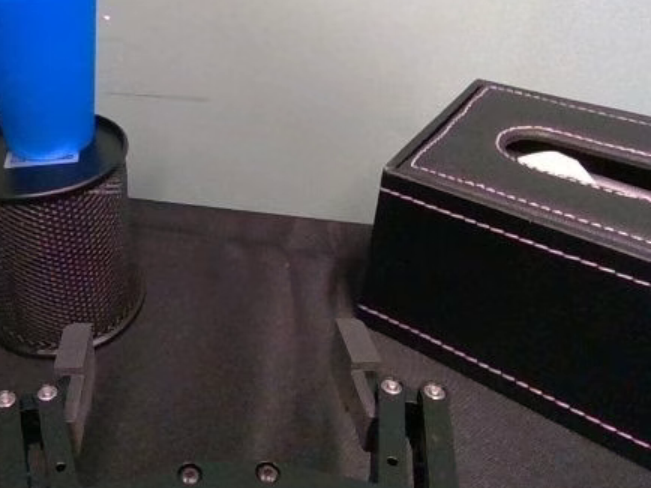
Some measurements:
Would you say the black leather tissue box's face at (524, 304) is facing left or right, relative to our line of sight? Left
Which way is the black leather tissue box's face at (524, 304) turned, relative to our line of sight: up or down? Down
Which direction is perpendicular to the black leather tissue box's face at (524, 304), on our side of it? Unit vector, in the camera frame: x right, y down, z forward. [-0.49, 0.52, -0.70]
